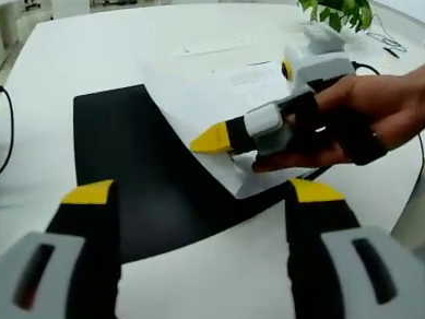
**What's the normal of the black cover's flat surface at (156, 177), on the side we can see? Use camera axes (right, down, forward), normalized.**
x=0.09, y=-0.65, z=-0.76

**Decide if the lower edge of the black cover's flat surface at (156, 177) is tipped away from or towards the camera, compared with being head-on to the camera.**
Towards.

